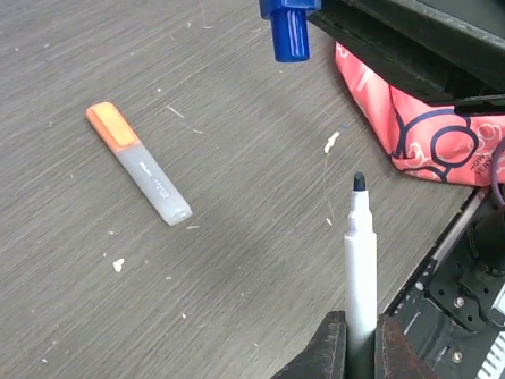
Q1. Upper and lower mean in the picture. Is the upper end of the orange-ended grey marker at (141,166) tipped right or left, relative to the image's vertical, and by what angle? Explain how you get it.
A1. Ends: upper (94,104); lower (182,221)
Result: left by 37°

